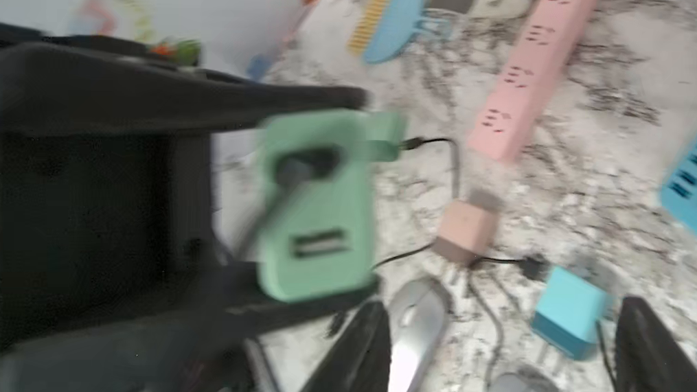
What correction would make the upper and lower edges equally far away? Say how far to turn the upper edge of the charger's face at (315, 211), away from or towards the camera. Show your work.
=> Normal (right, down, forward): [0.04, 0.15, -0.99]
Result: Turn it 10° away from the camera.
